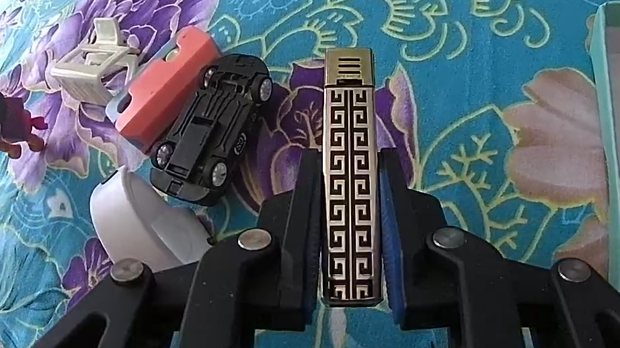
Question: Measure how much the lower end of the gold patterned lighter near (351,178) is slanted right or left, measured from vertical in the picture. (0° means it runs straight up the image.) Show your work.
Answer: Ends: lower (354,306); upper (348,48)
Result: Right by 1 degree

